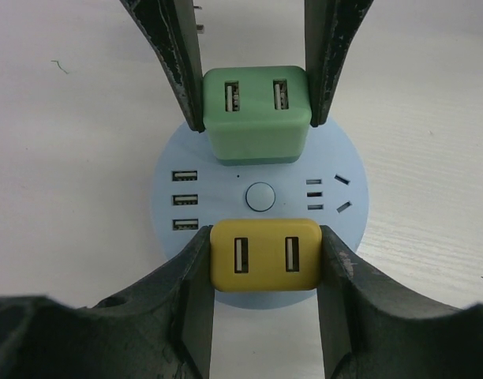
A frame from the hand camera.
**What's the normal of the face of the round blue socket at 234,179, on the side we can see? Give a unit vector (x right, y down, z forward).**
x=-0.12, y=-0.29, z=-0.95

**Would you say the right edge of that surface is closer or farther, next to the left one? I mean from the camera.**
Closer.

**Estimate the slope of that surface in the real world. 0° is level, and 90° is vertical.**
3°.

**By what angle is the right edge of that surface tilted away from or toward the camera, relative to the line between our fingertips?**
Toward the camera by 2°.

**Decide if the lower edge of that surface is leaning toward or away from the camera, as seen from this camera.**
Toward the camera.

